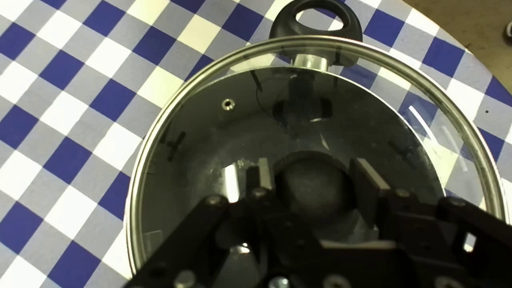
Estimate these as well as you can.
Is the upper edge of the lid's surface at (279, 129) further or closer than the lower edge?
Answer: Further.
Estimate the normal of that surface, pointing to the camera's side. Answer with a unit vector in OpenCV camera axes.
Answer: x=-0.11, y=-0.22, z=-0.97
